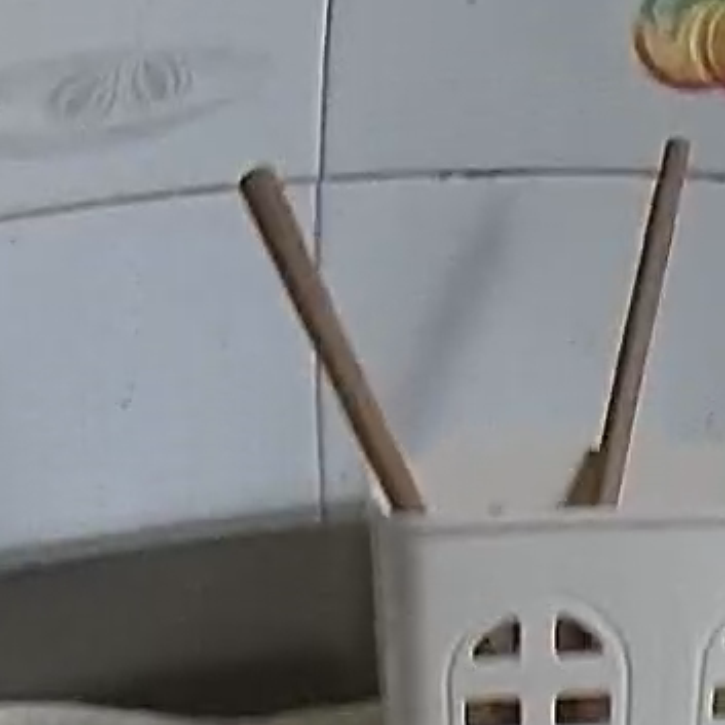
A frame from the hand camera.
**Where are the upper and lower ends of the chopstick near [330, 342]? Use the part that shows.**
[253, 168] and [412, 516]

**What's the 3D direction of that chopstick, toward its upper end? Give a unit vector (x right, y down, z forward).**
(-0.39, -0.83, -0.39)

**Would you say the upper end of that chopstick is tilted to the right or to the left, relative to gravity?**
Left

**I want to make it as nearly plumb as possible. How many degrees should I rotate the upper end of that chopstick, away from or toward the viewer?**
Turn it away from the viewer by 15 degrees

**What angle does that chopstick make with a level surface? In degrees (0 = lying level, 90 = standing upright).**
64 degrees

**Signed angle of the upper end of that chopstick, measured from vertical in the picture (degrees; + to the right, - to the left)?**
-25

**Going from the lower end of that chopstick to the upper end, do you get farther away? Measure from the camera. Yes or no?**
No

